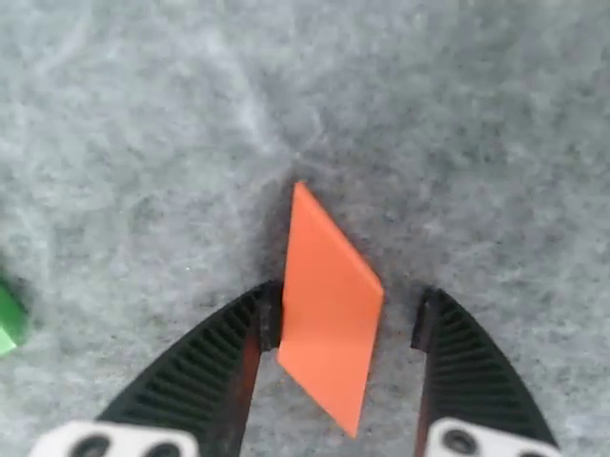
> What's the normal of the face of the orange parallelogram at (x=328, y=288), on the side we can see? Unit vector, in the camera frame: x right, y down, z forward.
(-0.17, 0.31, -0.93)
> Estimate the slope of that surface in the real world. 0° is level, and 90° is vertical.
9 degrees
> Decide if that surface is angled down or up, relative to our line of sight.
Down
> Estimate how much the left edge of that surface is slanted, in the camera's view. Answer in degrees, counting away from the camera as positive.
8
